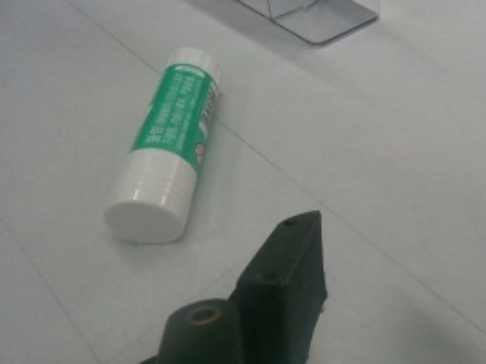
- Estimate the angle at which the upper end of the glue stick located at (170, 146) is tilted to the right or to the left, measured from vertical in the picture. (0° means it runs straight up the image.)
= 17 degrees right.
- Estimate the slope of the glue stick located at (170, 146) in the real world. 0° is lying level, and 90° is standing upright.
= 1 degree.
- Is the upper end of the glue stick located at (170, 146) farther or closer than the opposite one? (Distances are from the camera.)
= Farther.
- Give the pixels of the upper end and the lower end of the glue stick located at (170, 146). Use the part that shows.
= (199, 50) and (141, 242)
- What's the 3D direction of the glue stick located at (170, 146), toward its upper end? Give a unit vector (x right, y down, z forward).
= [0.12, -0.76, 0.63]
